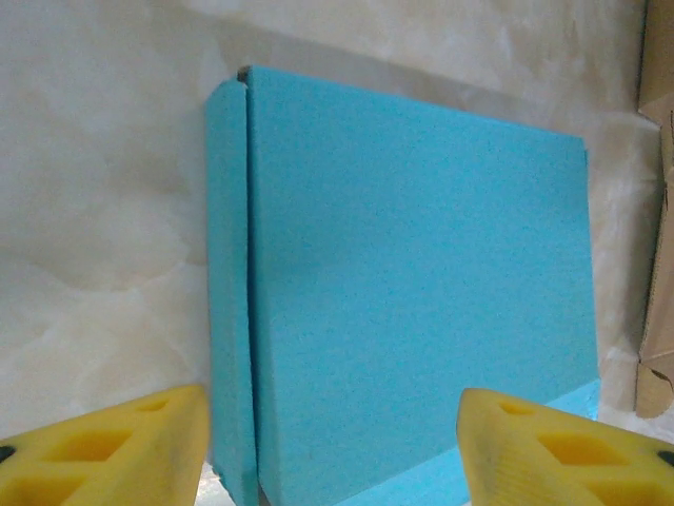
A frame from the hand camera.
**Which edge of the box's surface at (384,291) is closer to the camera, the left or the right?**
left

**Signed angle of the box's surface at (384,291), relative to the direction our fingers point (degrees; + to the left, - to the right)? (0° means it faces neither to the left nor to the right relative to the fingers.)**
-37

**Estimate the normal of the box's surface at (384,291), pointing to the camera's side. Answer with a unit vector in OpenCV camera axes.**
(0.57, -0.02, -0.82)

